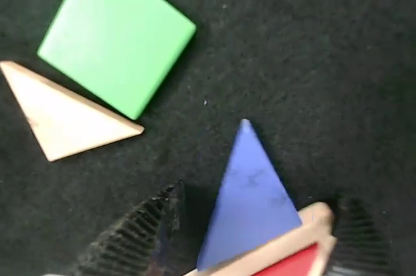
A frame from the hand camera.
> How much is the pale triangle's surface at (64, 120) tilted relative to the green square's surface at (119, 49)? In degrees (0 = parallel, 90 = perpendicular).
2 degrees.
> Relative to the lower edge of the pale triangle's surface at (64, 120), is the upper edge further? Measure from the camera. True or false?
False.
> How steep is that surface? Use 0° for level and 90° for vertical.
2 degrees.
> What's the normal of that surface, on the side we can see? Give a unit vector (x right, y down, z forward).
[0.01, 0.32, -0.95]
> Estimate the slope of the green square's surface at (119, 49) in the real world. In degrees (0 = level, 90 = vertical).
1 degree.
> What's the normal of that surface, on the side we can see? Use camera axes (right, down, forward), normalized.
[0.02, 0.34, -0.94]
